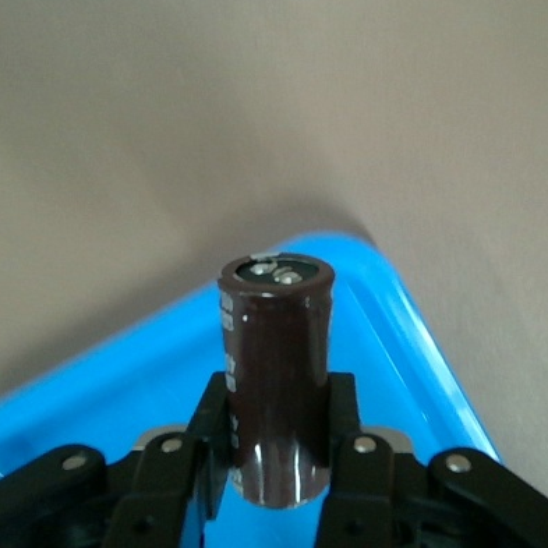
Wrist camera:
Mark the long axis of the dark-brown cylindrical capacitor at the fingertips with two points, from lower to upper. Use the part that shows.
(279, 508) and (277, 255)
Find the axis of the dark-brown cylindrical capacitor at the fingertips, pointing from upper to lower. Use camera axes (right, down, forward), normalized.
[0.01, 0.94, 0.35]
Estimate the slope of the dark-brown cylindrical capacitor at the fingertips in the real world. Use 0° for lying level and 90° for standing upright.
7°
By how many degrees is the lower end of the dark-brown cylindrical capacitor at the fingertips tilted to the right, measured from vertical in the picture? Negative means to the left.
0
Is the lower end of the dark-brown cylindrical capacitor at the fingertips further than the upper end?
yes
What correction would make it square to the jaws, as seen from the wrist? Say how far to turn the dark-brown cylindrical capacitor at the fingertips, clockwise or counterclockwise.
turn it CCW by 2°
